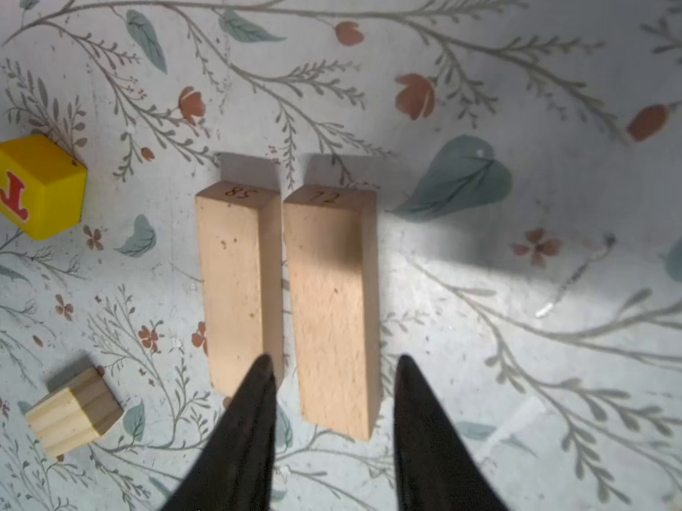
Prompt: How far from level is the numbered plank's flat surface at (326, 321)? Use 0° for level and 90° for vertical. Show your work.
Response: Normal (right, down, forward): [-0.35, 0.46, -0.81]
Up: [-0.36, 0.47, -0.80]
Result: 1 degree

